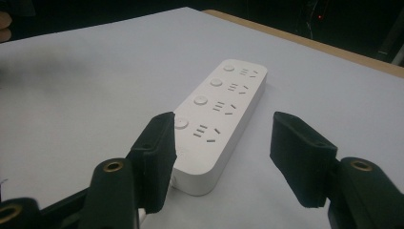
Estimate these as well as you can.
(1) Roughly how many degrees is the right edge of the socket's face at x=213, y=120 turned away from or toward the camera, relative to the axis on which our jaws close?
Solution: 1 deg toward the camera
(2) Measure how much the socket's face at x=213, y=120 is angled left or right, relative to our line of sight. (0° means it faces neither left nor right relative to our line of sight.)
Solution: 3 deg right
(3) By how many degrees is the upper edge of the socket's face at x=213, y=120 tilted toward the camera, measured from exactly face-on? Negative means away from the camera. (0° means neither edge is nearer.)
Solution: -49
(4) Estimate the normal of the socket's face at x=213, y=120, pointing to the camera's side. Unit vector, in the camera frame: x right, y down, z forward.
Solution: [-0.01, -0.77, -0.64]
